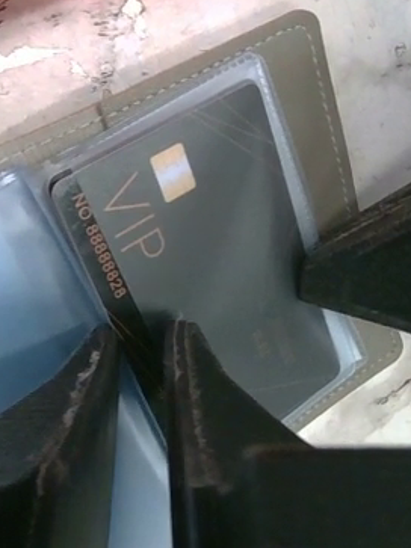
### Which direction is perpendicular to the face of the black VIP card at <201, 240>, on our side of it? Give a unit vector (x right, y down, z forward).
[0.48, 0.15, -0.87]

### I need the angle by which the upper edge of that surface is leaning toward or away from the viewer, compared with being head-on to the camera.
toward the viewer by 7°

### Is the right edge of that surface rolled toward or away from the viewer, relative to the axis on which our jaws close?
away from the viewer

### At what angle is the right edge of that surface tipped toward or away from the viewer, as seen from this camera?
away from the viewer by 28°

